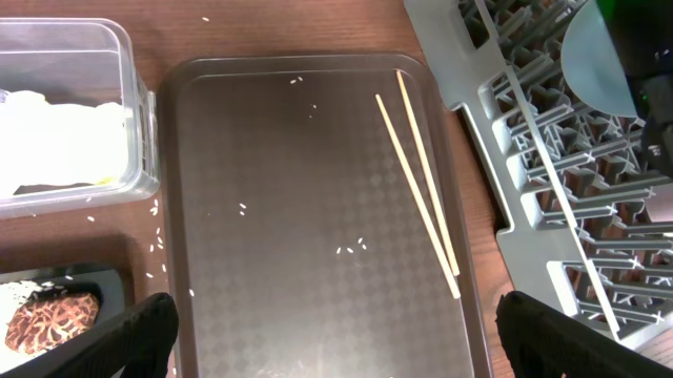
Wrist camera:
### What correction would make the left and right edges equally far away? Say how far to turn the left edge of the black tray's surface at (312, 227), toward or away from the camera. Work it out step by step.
Normal (right, down, forward): (0.19, -0.17, -0.97)
Result: Turn it away from the camera by 7 degrees.

